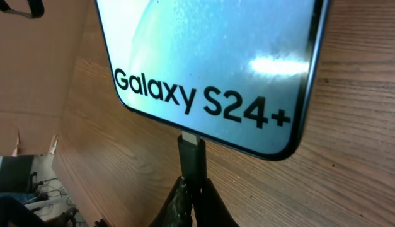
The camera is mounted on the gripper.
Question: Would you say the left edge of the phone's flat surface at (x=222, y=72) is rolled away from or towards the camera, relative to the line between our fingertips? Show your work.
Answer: Normal (right, down, forward): [-0.55, 0.34, -0.76]
Line between the fingertips: [1.00, 0.01, -0.02]
Result: Away from the camera.

